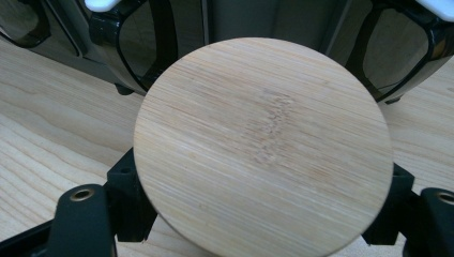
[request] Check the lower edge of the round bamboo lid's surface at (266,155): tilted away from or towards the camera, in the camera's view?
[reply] towards the camera
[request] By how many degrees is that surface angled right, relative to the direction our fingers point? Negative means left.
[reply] -2
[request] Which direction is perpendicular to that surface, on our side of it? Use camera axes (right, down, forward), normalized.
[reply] x=-0.02, y=-0.38, z=-0.92
